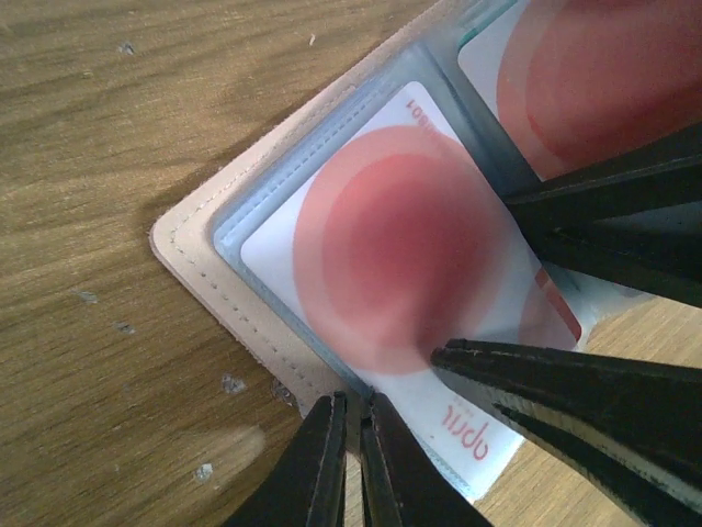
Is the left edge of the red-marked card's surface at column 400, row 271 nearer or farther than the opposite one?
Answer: nearer
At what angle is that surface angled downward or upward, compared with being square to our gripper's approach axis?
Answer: 25 degrees up
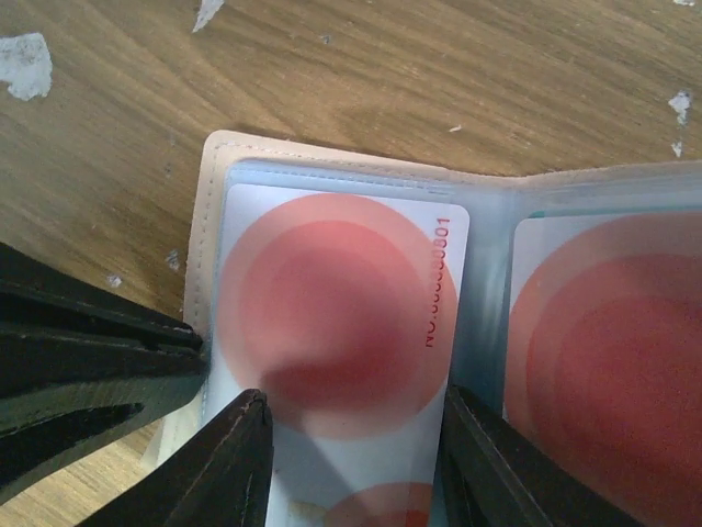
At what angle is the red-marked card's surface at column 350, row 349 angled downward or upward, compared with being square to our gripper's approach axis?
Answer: 27 degrees up
